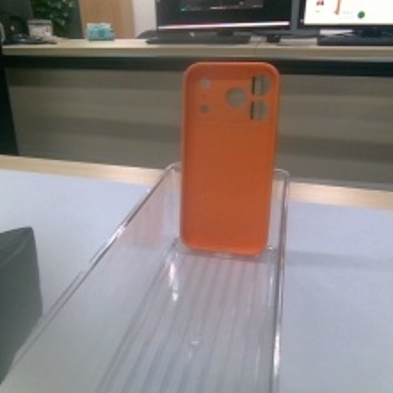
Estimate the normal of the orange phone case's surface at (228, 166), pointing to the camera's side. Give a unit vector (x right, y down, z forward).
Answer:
[-0.20, 0.20, -0.96]
